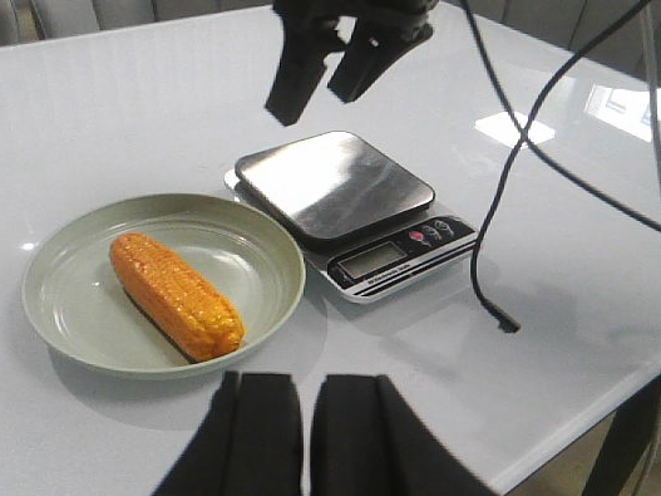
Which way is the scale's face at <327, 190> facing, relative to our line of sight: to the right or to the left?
To the right
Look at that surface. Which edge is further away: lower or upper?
The upper edge
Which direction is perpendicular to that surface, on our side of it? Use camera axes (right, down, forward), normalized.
(0.10, -0.79, -0.61)
